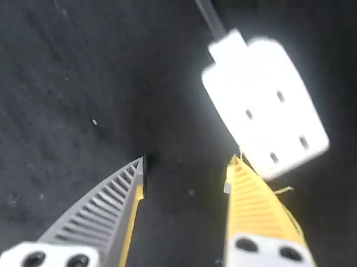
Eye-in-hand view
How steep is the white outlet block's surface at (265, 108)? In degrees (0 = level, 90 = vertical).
1 degree

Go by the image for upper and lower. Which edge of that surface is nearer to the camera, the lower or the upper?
upper

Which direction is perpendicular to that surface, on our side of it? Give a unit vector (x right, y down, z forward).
x=0.03, y=0.44, z=-0.90

